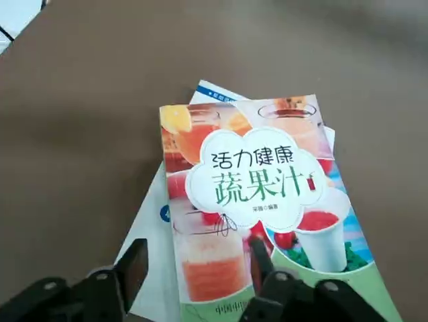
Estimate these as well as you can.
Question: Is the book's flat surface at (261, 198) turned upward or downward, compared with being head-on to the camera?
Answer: Up.

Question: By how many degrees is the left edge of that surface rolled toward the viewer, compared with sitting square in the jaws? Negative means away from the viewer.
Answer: 8

